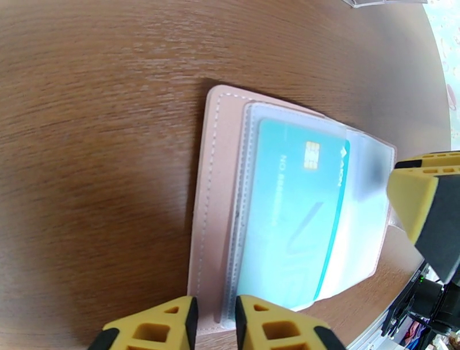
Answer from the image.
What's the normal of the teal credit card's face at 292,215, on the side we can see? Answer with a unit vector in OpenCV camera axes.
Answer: [0.44, 0.09, -0.89]
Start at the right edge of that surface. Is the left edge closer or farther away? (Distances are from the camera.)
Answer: closer
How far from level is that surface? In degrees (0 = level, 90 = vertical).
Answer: 1 degree
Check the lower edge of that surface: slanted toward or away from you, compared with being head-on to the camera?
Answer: away from me
